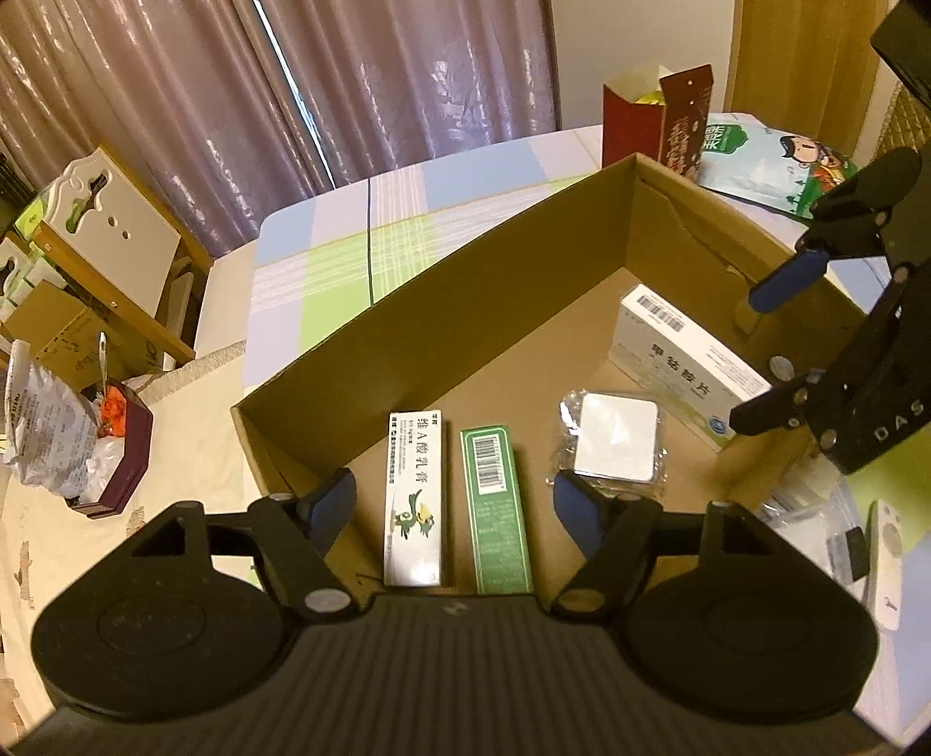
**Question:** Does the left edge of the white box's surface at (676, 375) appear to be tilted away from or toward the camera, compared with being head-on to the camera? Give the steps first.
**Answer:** Normal (right, down, forward): (-0.77, 0.58, -0.25)
Result: away

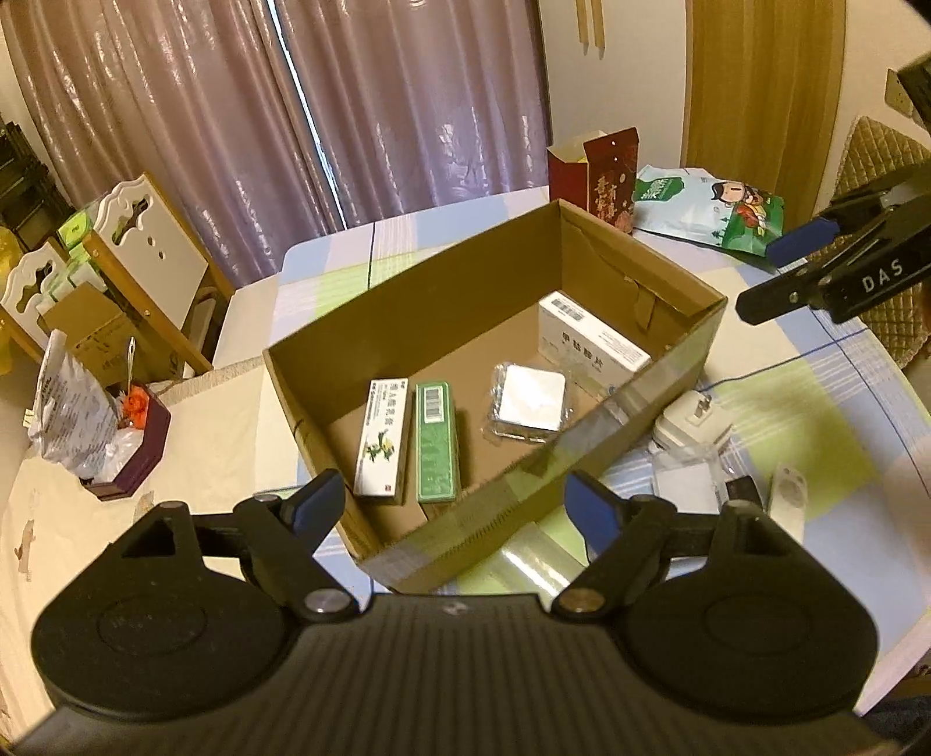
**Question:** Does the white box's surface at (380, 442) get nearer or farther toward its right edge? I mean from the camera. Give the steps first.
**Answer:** Normal (right, down, forward): (-0.14, -0.61, -0.78)
Result: nearer

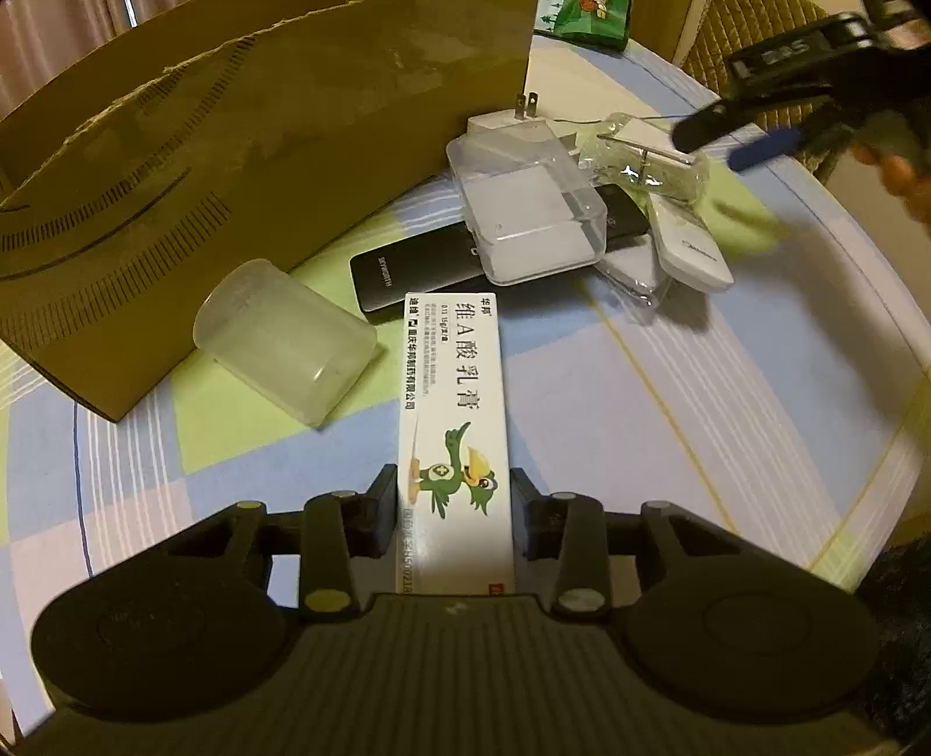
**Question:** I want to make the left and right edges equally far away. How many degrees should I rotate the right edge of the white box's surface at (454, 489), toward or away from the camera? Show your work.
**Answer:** Normal (right, down, forward): (0.06, -0.49, -0.87)
Result: turn it 2 degrees toward the camera

